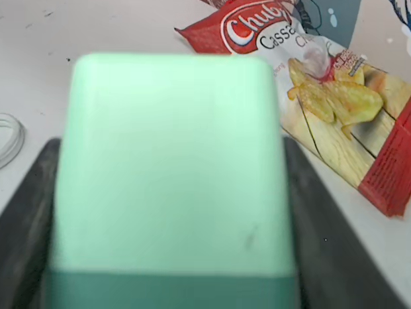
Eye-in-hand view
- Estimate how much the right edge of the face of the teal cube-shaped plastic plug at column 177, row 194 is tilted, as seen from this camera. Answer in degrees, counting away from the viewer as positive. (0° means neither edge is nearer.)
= 3
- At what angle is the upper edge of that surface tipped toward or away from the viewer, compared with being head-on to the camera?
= Away from the viewer by 2°
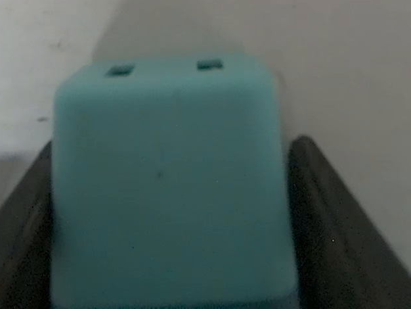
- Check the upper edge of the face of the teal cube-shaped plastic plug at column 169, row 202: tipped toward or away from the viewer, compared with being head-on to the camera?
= Toward the viewer
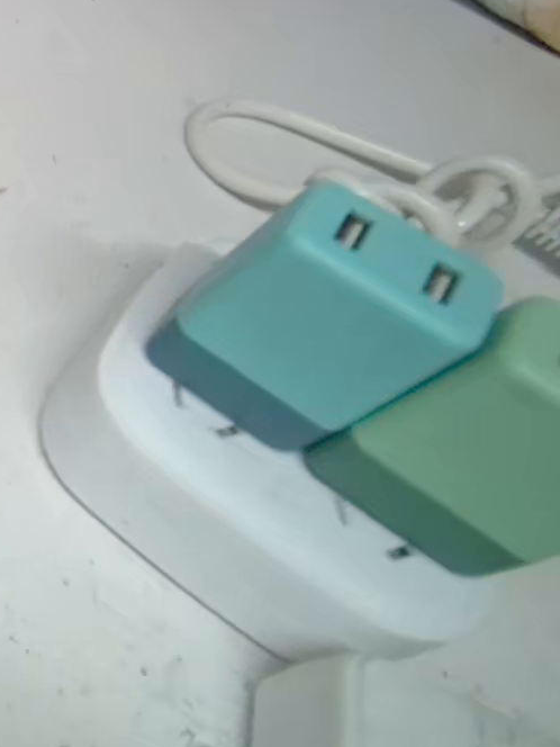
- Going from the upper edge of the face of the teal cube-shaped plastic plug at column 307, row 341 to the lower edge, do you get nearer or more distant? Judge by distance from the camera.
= More distant
